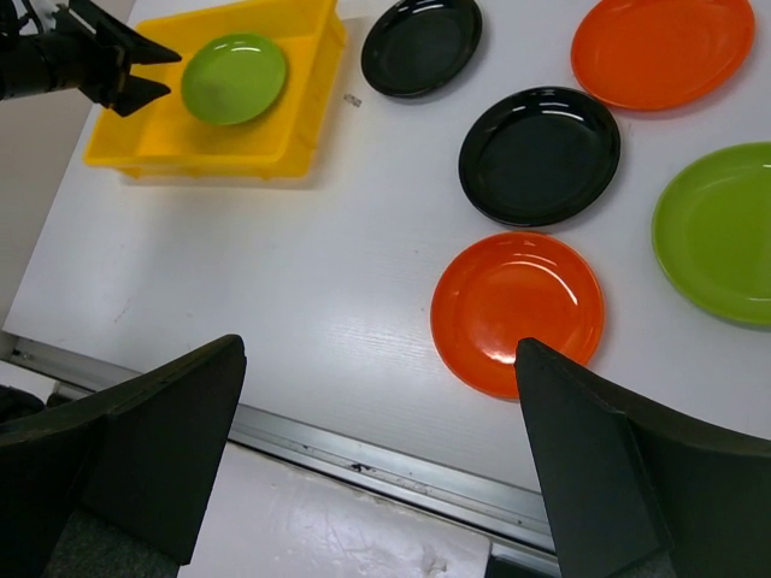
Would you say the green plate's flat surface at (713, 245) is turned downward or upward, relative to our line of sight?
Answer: Upward
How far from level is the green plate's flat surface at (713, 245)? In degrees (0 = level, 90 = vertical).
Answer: 1 deg
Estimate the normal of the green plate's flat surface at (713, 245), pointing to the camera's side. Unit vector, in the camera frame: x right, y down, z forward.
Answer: [-0.39, -0.28, -0.88]
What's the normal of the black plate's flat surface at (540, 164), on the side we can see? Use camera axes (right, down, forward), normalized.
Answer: [-0.40, -0.27, -0.87]
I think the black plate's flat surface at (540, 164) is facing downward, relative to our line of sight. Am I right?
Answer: No
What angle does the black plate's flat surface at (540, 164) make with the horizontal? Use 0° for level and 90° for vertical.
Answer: 0 deg
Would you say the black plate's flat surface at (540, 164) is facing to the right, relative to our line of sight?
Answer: No
